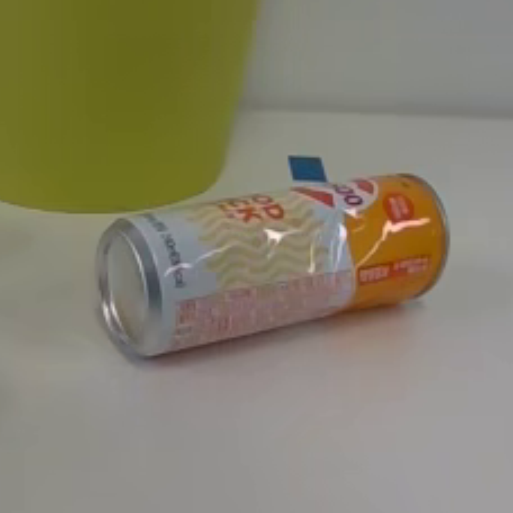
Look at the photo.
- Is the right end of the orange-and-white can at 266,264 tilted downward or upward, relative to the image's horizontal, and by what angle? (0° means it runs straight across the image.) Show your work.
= Ends: right 448,226; left 100,299
Result: 12° upward
